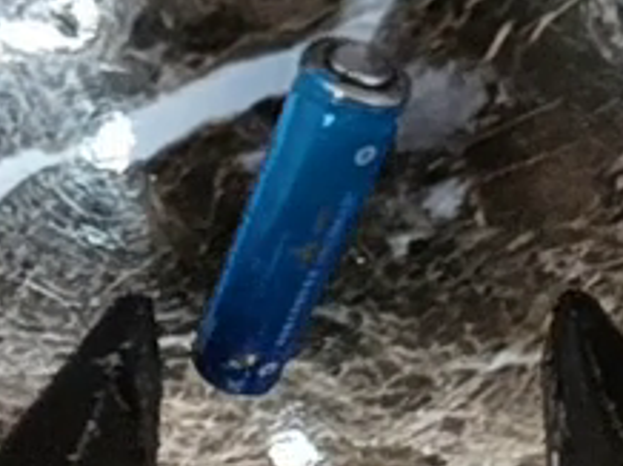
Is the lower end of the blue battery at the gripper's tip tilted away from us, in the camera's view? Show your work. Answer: Ends: lower (225, 392); upper (369, 47)
Axis, upper to lower (right, down, forward): (-0.31, 0.74, 0.59)
Result: yes
